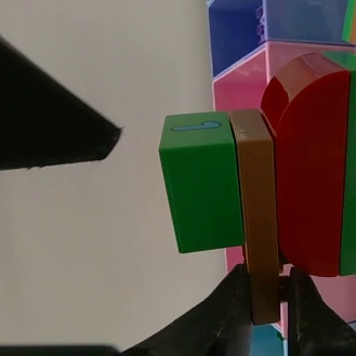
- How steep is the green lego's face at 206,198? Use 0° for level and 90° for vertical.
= 77 deg.
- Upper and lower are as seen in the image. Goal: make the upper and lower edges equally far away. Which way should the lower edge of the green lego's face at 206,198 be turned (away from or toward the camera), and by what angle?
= Turn it 27 deg toward the camera.
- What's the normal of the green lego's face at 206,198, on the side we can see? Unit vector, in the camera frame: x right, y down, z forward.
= (-0.04, 0.41, -0.91)
